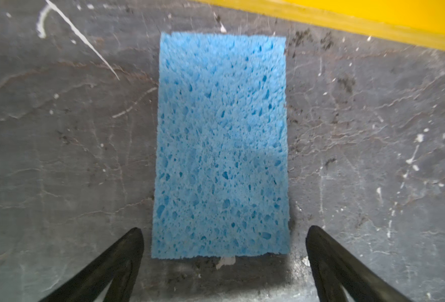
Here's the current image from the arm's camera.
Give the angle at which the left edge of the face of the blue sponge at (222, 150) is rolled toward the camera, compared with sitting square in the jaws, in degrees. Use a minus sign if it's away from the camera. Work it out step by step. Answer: Normal (right, down, forward): [0.04, -0.05, -1.00]
Line between the fingertips: [1.00, 0.00, -0.01]
Result: 3
